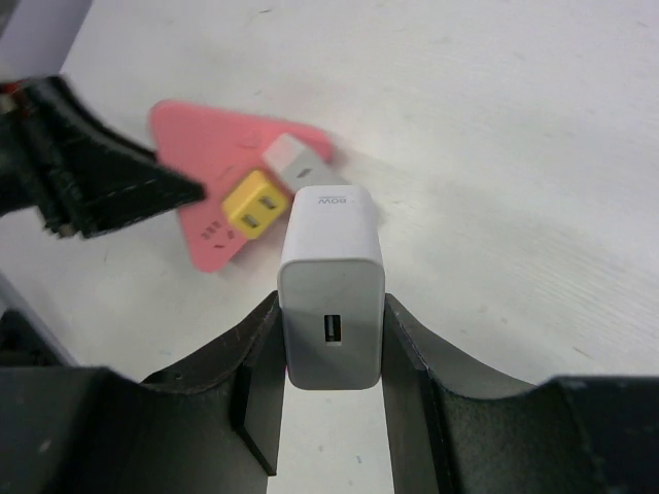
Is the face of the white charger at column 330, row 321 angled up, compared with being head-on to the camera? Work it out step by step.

Normal (right, down, forward): (-0.02, 0.41, -0.91)
Result: no

